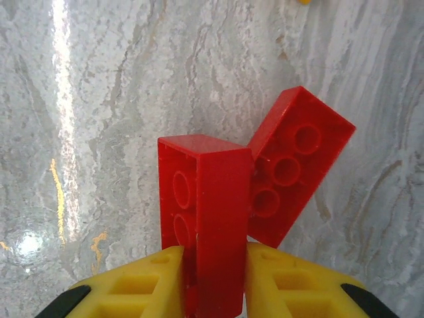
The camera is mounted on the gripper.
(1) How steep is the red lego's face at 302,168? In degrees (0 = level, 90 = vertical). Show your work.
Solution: Normal (right, down, forward): x=0.18, y=0.11, z=-0.98
Up: x=0.13, y=0.15, z=-0.98
Result: 3°
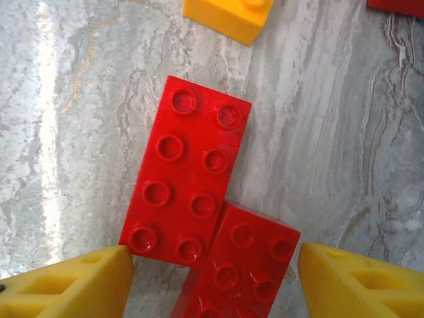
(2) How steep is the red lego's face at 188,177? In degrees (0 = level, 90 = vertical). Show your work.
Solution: Normal (right, down, forward): x=0.10, y=0.04, z=-0.99
Up: x=0.16, y=0.04, z=-0.99
Result: 4°
